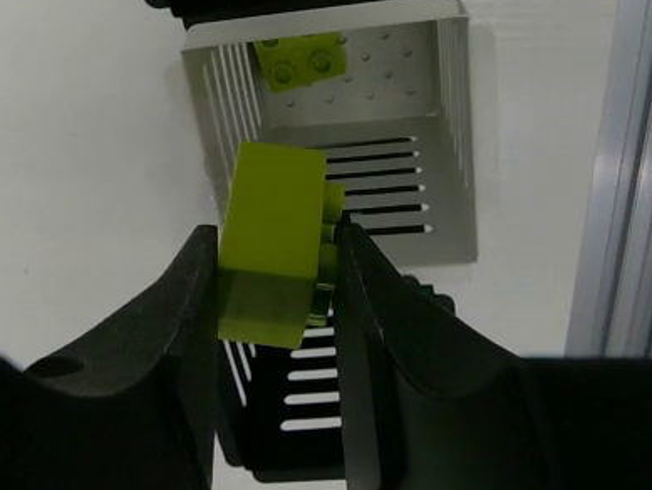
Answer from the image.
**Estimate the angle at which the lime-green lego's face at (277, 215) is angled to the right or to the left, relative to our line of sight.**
2 degrees to the right.

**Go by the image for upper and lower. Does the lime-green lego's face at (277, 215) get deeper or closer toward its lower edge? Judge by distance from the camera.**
Closer.

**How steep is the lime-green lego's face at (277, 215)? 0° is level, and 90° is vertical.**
52 degrees.

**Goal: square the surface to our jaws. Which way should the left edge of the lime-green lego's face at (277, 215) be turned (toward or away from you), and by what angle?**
Turn it 2 degrees away from me.

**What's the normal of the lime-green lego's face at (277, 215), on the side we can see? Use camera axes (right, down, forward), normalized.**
x=0.09, y=-0.29, z=-0.95

